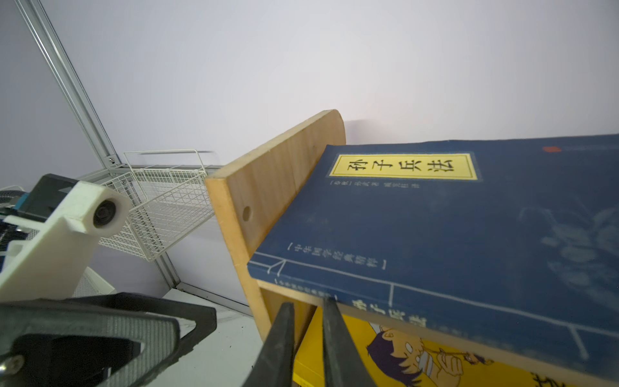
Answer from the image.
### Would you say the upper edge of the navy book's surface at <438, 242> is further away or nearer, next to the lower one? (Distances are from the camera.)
further away

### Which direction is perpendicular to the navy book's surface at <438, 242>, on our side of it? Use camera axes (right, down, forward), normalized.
[-0.18, -0.79, -0.58]

